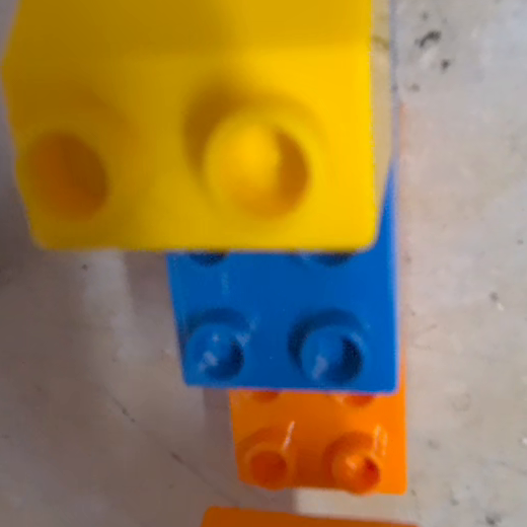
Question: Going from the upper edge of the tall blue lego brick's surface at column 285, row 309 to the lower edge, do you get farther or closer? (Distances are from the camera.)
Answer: farther

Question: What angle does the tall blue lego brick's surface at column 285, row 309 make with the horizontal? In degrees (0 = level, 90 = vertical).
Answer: 1 degree

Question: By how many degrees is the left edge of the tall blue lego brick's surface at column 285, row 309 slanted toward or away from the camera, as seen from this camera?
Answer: away by 13 degrees

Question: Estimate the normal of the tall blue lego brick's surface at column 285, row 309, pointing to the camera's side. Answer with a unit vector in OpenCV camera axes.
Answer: [-0.23, 0.40, -0.89]

